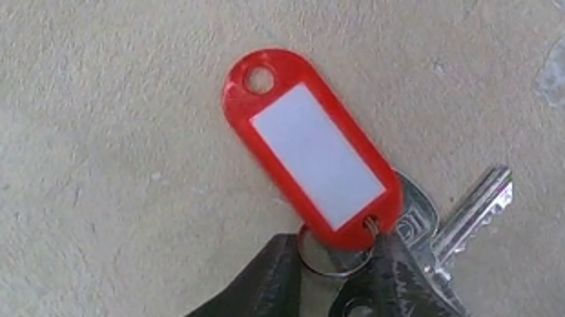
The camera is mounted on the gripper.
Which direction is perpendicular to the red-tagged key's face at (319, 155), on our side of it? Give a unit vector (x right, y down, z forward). x=-0.01, y=-0.16, z=-0.99
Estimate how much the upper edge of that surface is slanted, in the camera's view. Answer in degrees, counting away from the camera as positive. 9
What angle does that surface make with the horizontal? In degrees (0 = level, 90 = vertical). 7 degrees
